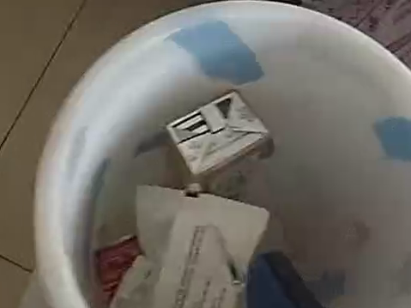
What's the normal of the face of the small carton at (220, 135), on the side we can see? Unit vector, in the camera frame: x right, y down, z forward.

(0.13, -0.43, -0.89)

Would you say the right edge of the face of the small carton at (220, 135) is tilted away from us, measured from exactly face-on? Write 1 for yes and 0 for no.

1

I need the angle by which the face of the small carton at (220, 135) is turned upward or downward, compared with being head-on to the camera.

28 degrees up

